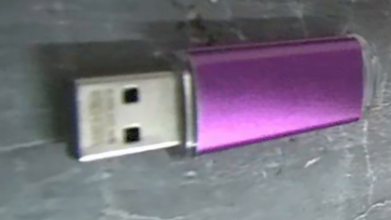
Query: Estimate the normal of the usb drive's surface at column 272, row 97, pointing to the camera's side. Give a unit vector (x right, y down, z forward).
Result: [0.46, 0.15, -0.88]
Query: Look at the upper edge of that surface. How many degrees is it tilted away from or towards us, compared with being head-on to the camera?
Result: 10° towards
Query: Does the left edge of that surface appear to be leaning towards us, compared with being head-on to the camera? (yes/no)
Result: yes
